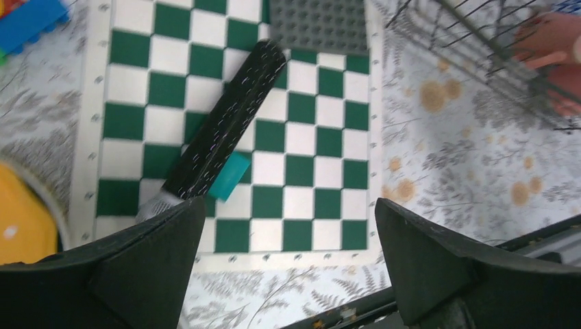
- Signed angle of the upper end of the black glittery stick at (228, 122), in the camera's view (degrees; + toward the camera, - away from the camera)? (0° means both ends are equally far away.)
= -16
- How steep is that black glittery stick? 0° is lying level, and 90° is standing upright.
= 1°
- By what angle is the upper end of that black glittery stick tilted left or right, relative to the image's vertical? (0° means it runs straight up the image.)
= 32° right
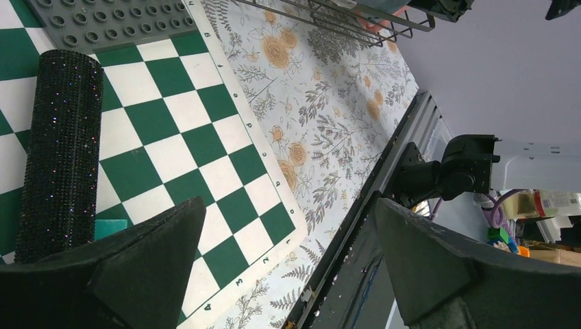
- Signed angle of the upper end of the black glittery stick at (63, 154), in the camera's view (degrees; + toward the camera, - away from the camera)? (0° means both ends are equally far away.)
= -17
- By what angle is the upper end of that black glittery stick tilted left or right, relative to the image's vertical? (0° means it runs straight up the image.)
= 6° right
